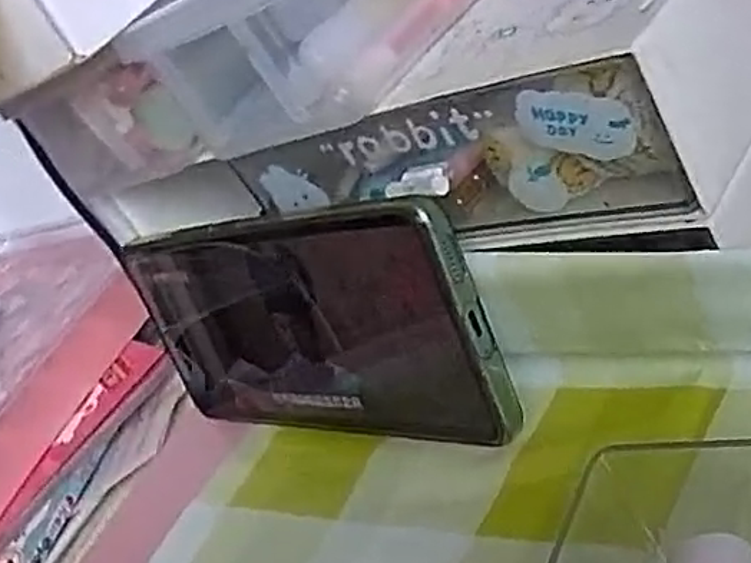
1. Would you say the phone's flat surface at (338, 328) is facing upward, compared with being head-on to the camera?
No.
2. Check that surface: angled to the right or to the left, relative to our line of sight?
To the left.
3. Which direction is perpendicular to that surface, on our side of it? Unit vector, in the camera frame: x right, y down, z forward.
(-0.65, 0.47, -0.60)
